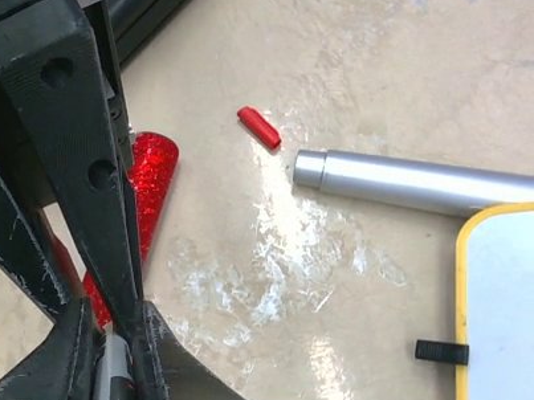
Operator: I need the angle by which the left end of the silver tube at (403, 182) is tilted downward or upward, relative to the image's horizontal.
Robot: 8 degrees upward
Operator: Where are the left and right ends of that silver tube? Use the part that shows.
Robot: (294, 166) and (533, 200)
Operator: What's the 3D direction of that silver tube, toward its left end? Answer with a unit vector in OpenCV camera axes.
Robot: (-0.97, -0.18, 0.14)
